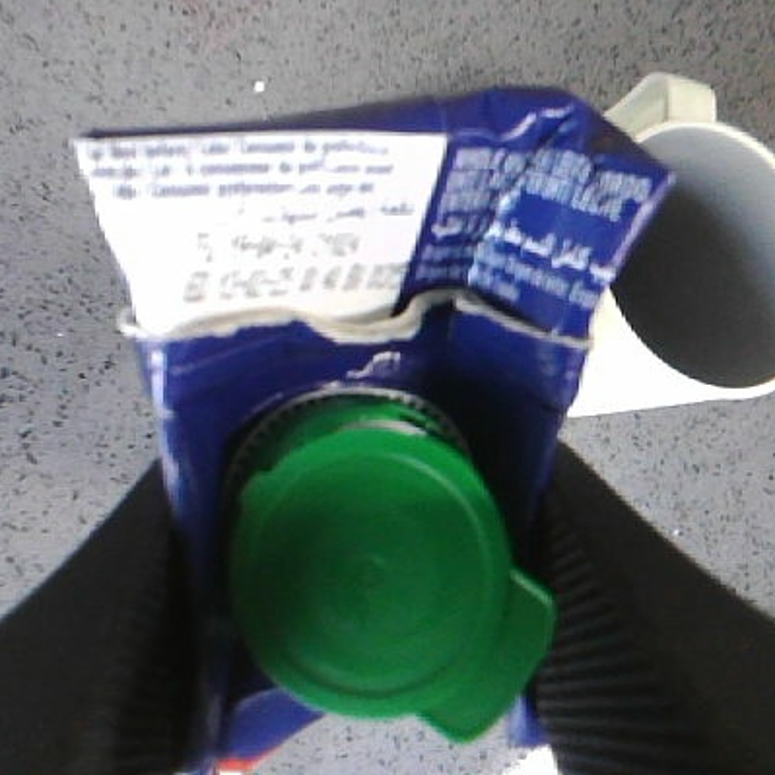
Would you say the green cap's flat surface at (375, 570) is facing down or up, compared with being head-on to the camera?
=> down
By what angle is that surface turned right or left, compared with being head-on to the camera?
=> right by 5°
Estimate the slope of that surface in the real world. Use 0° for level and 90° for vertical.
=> 23°
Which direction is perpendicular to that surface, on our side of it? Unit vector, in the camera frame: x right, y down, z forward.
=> [0.09, 0.23, -0.97]
